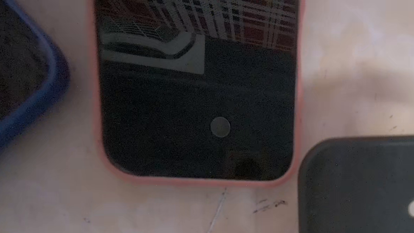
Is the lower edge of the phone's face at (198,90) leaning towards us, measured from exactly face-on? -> Yes
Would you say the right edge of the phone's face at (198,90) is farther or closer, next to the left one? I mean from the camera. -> Closer
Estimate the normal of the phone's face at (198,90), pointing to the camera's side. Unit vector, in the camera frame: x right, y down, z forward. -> [-0.13, -0.20, -0.97]
